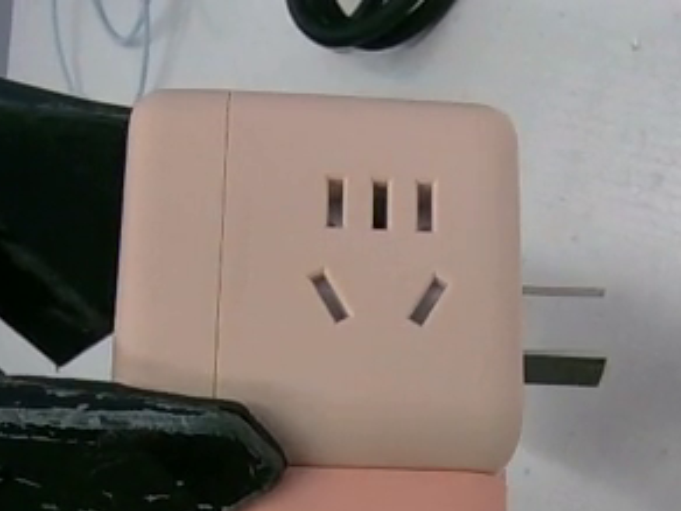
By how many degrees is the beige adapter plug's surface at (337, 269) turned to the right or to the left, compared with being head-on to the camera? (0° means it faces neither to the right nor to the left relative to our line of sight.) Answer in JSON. {"direction": "right", "degrees": 2}
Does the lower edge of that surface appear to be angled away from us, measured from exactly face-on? No
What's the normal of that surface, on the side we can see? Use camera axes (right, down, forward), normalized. [0.03, -0.46, -0.89]
